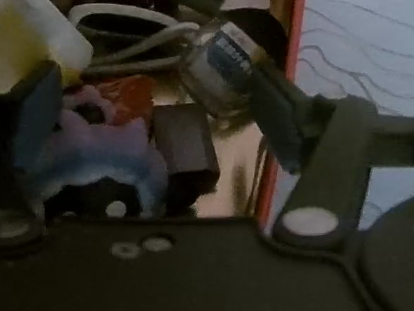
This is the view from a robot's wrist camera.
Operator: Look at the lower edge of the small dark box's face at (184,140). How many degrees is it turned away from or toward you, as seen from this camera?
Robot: 35 deg toward
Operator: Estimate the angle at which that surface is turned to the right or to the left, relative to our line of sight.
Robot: 10 deg right
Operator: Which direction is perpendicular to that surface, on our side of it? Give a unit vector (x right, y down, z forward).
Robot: (0.17, -0.54, -0.82)
